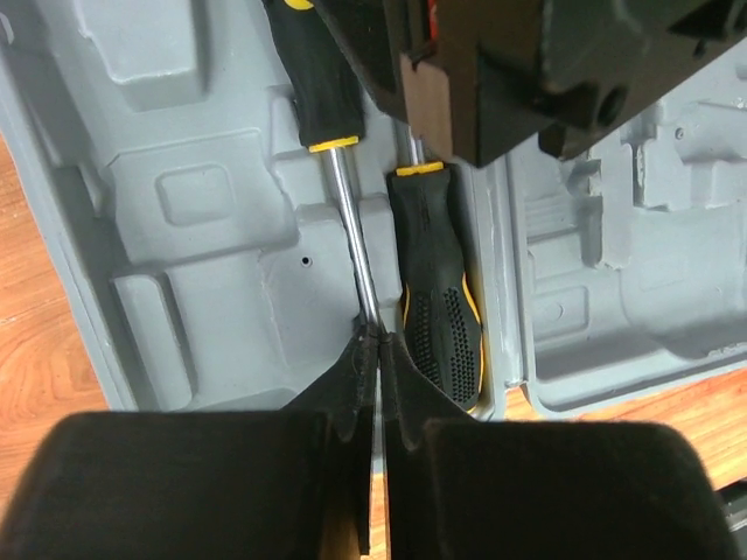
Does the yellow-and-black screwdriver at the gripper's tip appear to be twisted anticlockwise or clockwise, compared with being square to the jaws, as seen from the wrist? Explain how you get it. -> Ends: upper x=408, y=129; lower x=458, y=412
Axis, lower to upper (right, down, forward): [-0.19, -0.97, -0.14]
Fingers: [0.03, -0.76, 0.65]
Result: anticlockwise
